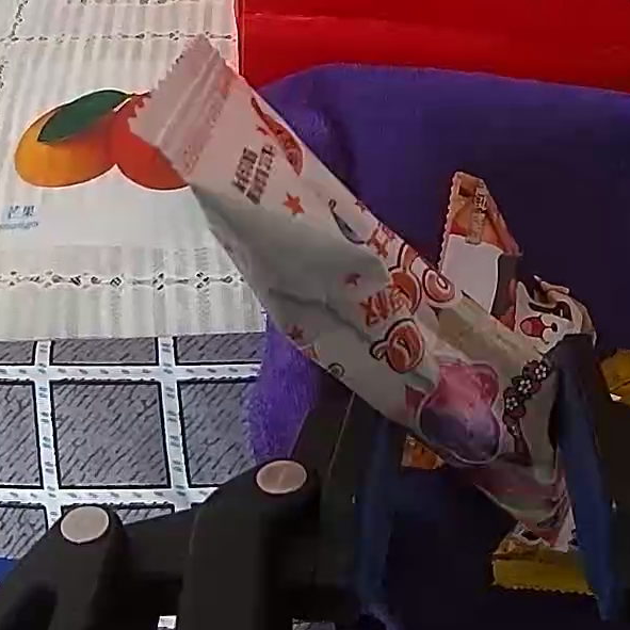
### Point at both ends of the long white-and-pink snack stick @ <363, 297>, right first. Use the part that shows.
<589, 499> and <154, 78>

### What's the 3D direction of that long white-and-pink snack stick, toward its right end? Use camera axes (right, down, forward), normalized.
(0.68, 0.63, 0.38)

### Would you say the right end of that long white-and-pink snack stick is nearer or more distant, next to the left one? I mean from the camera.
more distant

